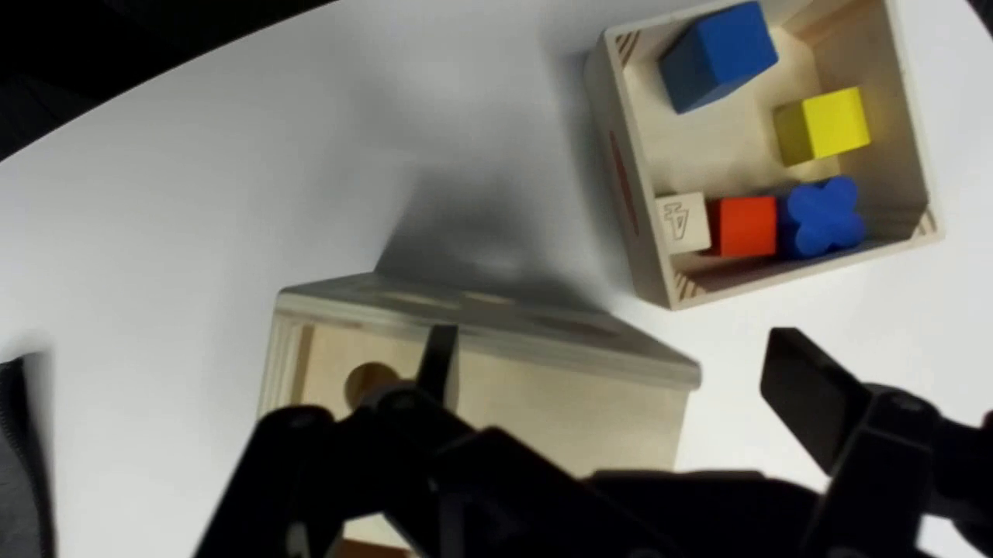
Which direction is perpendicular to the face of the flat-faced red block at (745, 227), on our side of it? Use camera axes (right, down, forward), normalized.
x=0.01, y=0.06, z=-1.00

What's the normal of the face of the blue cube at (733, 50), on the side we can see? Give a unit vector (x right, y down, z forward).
x=-0.02, y=0.02, z=-1.00

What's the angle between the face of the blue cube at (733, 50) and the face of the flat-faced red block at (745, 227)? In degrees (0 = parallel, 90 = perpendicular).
2°

